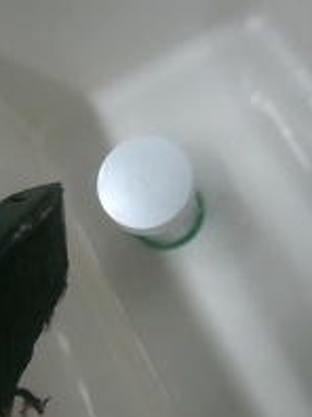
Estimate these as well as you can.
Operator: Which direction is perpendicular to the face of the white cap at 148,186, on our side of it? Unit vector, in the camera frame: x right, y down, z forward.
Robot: (-0.18, -0.21, -0.96)
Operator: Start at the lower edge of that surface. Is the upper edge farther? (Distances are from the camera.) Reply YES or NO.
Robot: YES
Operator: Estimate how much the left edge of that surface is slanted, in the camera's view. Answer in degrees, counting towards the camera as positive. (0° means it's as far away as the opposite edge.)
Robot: -12
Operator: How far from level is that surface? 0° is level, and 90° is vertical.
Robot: 4 degrees
